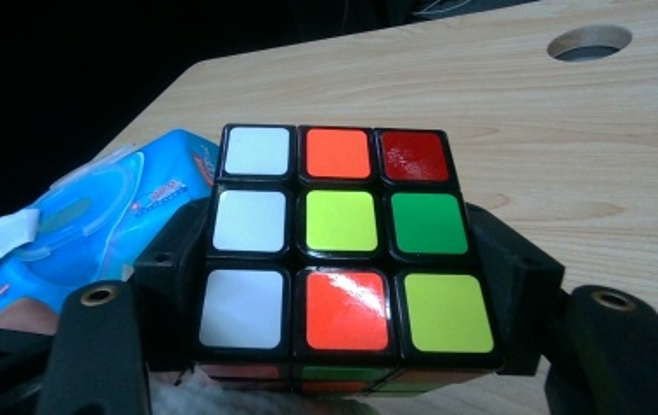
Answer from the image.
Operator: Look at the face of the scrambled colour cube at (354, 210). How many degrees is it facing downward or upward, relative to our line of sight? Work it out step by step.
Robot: Normal (right, down, forward): (0.07, -0.55, -0.83)
Result: Up by 34°.
